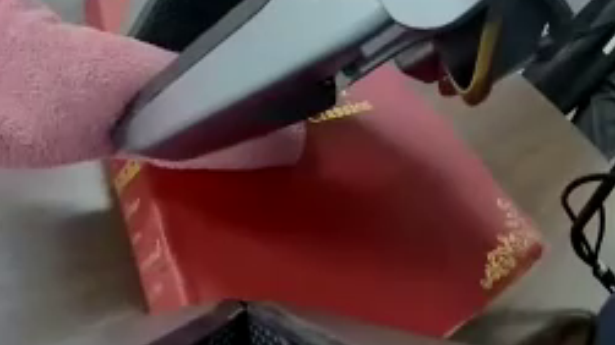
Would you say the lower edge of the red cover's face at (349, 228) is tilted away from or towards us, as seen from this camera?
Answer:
towards
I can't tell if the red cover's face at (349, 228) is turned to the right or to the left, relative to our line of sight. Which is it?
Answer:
right
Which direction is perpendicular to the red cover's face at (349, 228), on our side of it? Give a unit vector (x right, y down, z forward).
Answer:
[0.31, -0.60, -0.73]
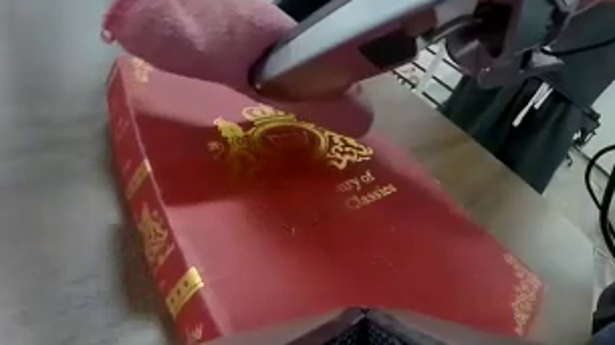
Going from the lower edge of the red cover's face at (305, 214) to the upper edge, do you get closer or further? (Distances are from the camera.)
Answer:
further
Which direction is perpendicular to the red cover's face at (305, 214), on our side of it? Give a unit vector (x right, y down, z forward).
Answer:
[0.31, -0.72, -0.62]
